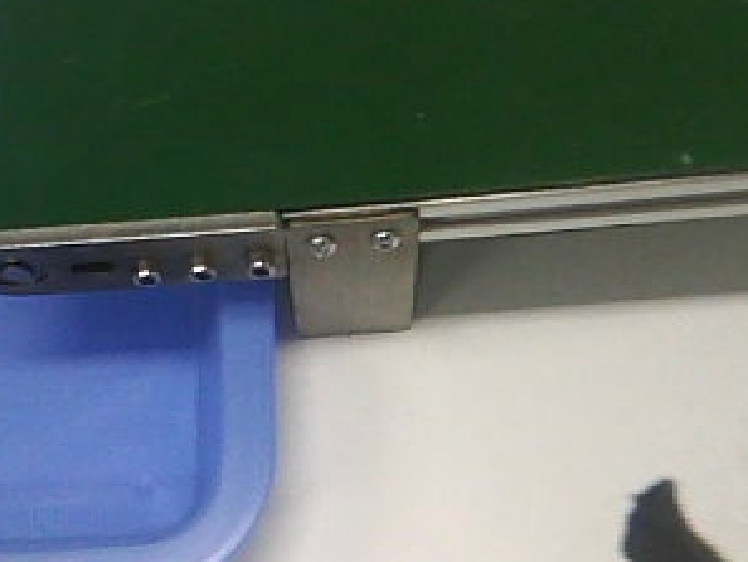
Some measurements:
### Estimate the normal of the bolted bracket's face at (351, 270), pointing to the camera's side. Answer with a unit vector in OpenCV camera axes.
x=0.12, y=0.88, z=-0.45

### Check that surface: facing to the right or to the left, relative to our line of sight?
right

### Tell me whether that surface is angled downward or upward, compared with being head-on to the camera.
down

